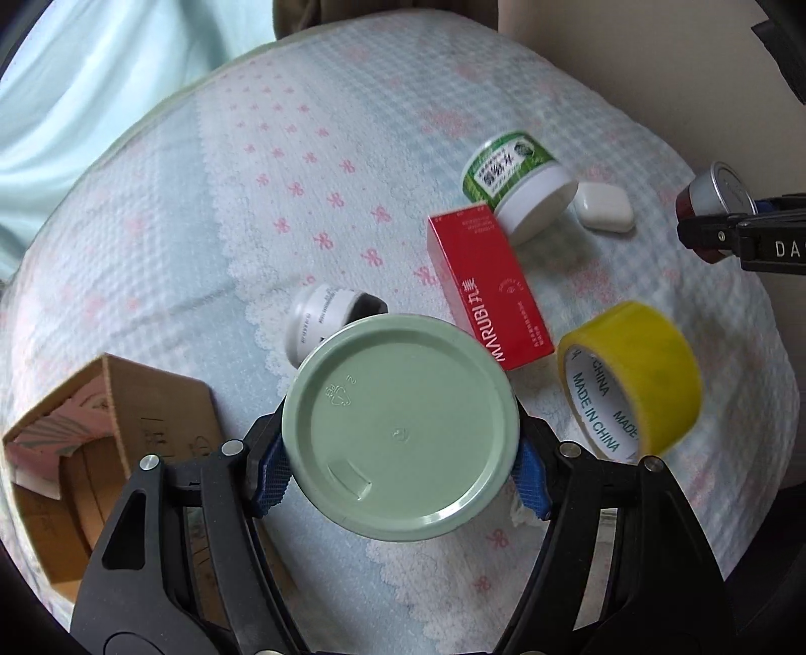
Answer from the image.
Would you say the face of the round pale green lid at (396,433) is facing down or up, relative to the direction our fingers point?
Up
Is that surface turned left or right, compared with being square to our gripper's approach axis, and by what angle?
4° left
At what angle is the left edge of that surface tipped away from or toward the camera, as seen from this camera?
4° away from the camera
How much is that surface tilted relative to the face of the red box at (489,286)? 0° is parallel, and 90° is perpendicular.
1°
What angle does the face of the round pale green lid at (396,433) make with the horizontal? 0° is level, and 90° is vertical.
1°
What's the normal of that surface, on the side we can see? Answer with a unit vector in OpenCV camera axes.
[-0.05, -0.23, -0.97]
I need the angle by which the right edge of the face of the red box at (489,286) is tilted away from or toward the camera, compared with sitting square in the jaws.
3° toward the camera
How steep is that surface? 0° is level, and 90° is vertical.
0°
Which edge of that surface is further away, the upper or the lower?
The upper edge
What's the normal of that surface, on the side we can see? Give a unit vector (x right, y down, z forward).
[-0.04, -0.25, -0.97]
